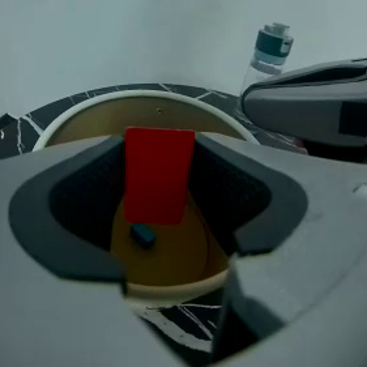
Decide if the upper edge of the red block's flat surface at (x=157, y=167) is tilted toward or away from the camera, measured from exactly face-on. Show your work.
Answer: Normal (right, down, forward): x=0.08, y=0.57, z=-0.82
Result: toward
